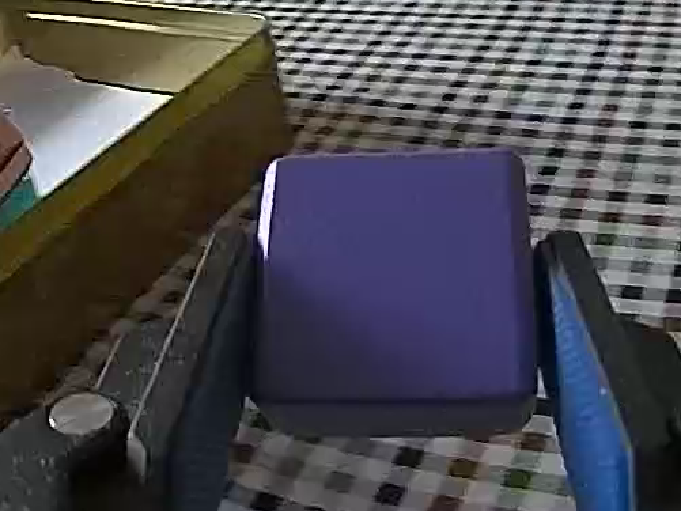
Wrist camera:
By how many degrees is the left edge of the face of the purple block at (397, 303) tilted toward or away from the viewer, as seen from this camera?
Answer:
Away by 4 deg.
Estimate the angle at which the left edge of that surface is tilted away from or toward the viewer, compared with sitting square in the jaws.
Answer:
Away by 5 deg.
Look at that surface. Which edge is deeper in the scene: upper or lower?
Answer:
Upper.
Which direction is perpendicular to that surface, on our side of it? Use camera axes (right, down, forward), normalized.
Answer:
[-0.12, -0.41, -0.91]
